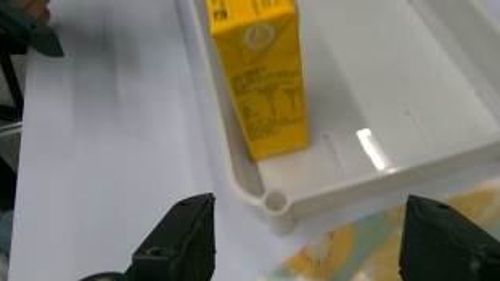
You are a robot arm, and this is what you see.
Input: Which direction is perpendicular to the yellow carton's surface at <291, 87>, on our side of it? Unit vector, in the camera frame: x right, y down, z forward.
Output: [0.16, 0.75, -0.64]
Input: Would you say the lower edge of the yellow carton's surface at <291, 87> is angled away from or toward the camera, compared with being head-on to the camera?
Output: away
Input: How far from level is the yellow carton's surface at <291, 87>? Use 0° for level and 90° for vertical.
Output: 88 degrees
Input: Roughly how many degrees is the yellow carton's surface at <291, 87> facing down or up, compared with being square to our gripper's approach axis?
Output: 41 degrees down
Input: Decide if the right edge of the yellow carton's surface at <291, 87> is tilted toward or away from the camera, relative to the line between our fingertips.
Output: away
